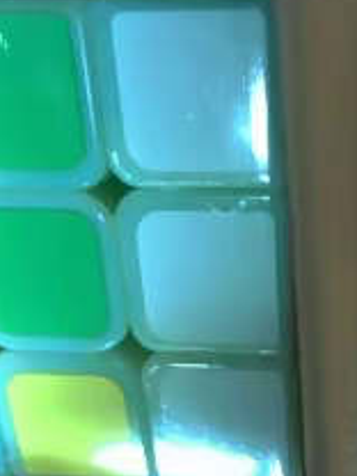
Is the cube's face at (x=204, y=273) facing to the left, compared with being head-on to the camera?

yes

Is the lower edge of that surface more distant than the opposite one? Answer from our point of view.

yes

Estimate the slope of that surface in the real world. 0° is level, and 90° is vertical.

4 degrees

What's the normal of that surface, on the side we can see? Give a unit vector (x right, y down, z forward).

x=-0.22, y=0.27, z=-0.94

